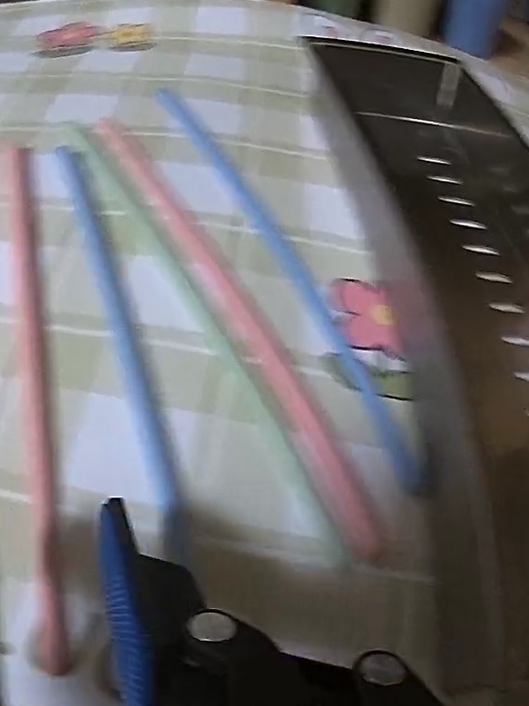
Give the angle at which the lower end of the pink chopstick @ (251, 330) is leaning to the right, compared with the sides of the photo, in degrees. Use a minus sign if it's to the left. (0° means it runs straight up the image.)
32
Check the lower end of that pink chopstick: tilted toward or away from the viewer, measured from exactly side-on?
toward the viewer
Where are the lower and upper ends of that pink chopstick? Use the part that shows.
(375, 556) and (101, 120)
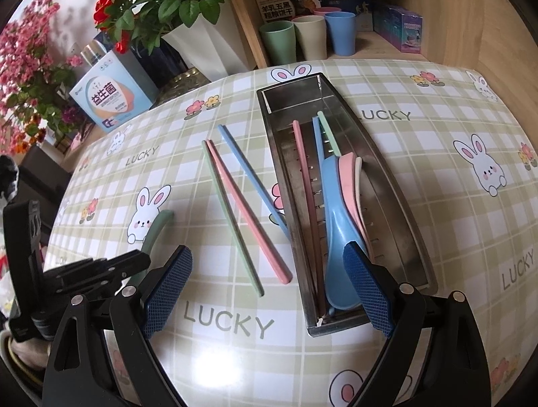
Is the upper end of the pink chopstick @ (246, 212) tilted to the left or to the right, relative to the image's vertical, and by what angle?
30° to the left
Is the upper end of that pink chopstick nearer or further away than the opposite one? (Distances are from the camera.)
further away
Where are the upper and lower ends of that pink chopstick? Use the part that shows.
(207, 140) and (288, 283)
